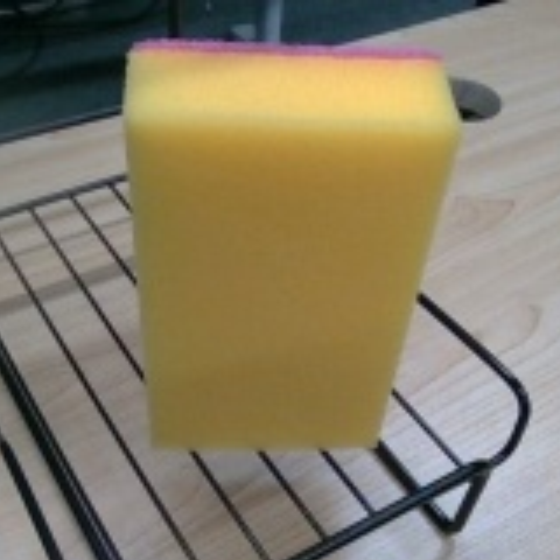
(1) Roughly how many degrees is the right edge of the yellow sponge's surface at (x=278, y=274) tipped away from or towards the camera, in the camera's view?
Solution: Away by 6°
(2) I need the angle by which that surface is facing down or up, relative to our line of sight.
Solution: Down by 40°
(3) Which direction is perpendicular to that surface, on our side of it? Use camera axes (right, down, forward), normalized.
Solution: [0.08, 0.65, -0.76]
